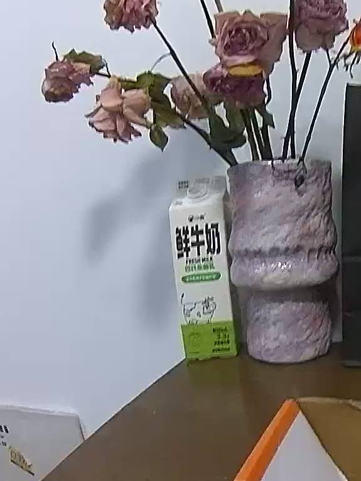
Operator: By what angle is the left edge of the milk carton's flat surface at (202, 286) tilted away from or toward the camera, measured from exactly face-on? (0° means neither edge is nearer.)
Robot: 14° away
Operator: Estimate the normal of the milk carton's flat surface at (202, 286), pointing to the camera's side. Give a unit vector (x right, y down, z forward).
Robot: (-0.28, 0.07, -0.96)
